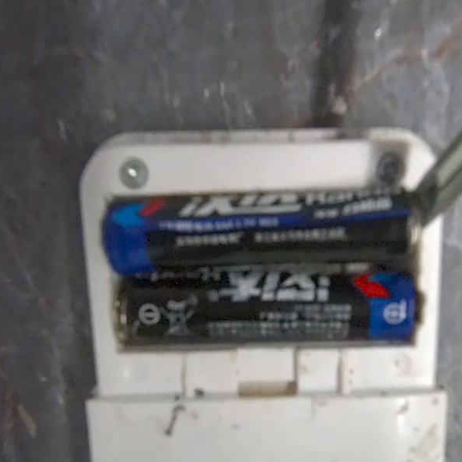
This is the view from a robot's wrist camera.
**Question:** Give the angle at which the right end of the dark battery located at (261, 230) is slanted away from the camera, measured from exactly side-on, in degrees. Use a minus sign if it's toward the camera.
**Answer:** -6

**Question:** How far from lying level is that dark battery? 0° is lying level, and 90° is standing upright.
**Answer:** 1°.

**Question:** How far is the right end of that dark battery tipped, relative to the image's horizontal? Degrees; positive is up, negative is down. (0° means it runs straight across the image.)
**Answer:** 3

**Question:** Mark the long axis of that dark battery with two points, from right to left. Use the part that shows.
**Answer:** (418, 223) and (103, 237)

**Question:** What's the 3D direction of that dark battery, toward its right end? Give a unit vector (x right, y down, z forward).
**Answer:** [0.99, -0.05, -0.16]

